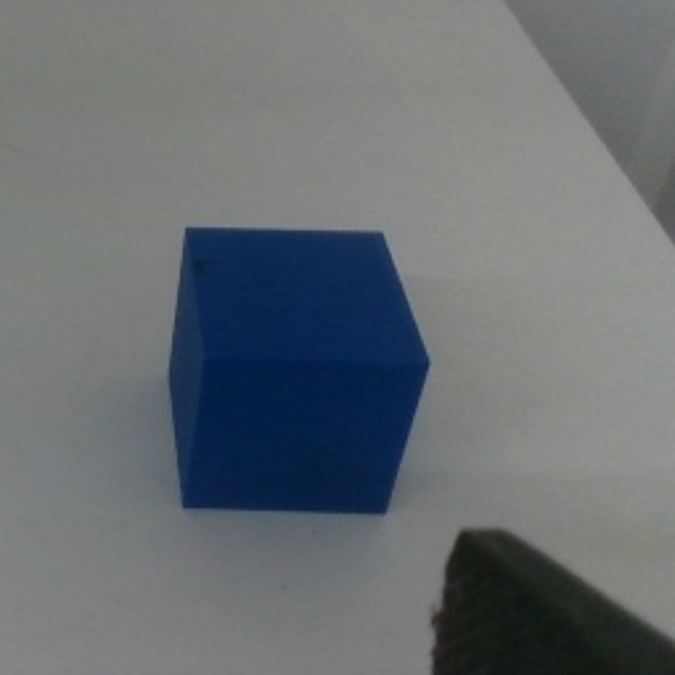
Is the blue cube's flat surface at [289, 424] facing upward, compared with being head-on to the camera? no
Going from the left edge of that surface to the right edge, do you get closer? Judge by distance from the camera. no
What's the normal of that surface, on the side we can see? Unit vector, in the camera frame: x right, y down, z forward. [0.15, 0.69, -0.71]
